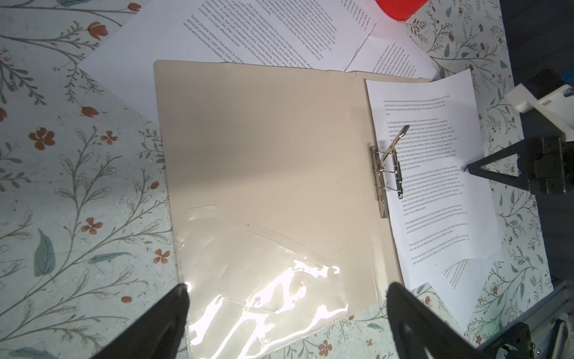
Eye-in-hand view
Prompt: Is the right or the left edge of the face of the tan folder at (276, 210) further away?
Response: right

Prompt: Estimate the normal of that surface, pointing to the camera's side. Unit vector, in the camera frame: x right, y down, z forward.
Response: x=0.35, y=-0.09, z=-0.93

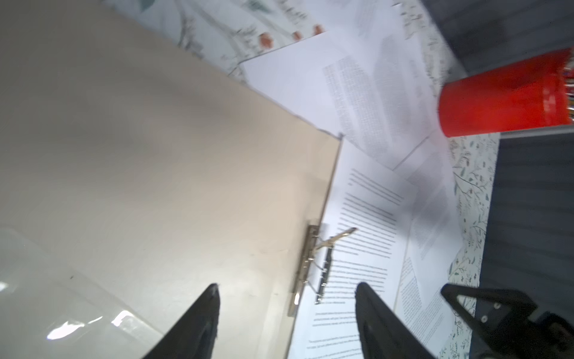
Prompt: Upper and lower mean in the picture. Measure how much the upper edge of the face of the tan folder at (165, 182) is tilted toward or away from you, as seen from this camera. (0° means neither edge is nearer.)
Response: toward by 3°

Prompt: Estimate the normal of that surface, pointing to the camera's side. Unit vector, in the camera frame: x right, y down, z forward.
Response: x=0.52, y=0.04, z=-0.85

